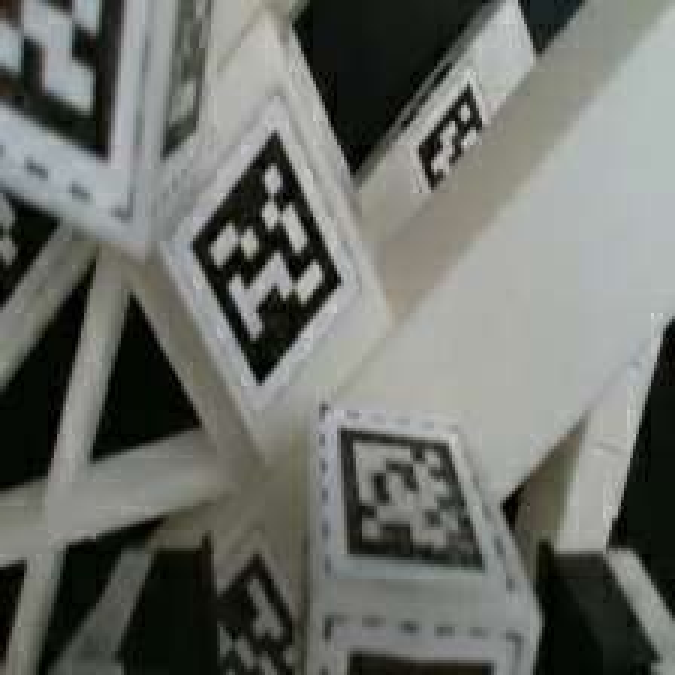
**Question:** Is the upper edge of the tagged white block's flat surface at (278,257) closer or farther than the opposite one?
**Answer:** Closer

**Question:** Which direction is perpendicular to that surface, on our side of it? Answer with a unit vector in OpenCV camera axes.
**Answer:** x=0.06, y=0.36, z=-0.93

